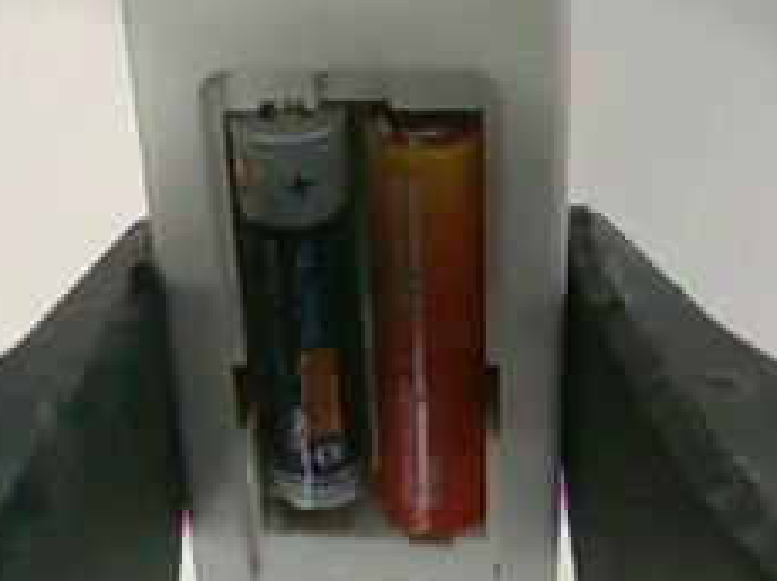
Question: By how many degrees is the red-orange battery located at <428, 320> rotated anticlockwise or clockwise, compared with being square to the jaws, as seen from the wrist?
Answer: 3° anticlockwise.

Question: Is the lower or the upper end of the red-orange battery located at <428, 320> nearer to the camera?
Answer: The upper end.

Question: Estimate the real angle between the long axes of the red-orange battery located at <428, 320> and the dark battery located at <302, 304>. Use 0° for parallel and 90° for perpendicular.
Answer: 1°.

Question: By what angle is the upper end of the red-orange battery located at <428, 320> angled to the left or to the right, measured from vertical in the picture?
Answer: 2° to the left.

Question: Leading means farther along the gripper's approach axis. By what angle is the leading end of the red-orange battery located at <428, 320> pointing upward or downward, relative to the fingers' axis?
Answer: 66° upward.

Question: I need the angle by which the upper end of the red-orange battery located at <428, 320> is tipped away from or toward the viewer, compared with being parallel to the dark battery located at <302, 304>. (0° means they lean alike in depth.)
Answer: 0°.

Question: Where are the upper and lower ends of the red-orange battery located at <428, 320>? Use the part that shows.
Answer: <419, 112> and <436, 539>

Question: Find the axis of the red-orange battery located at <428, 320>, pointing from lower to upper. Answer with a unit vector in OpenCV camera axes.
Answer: (-0.04, -0.81, -0.58)

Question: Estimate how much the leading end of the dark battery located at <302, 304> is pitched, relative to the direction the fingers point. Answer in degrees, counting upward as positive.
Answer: 67

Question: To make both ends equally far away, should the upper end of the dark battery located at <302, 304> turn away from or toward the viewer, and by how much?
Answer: Turn it 37° away from the viewer.

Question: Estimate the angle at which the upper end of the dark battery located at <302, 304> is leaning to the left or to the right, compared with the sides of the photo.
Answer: 4° to the left.

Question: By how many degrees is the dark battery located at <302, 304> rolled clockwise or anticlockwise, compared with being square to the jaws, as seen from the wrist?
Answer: 2° anticlockwise.

